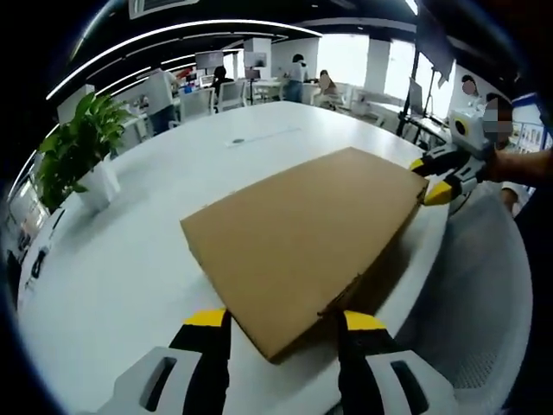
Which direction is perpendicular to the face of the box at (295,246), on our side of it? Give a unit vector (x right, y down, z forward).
[-0.08, -0.77, -0.63]
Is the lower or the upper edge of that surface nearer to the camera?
Lower.
